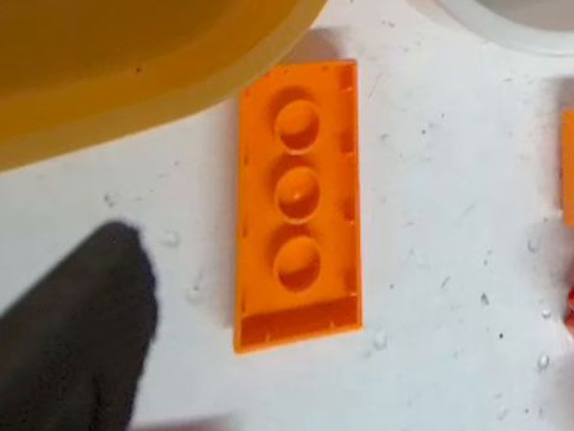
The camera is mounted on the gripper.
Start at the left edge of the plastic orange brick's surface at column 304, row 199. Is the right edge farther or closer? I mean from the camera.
farther

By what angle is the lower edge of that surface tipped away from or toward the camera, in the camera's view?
away from the camera by 4 degrees

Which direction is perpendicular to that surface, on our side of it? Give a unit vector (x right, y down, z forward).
x=0.15, y=0.08, z=-0.99

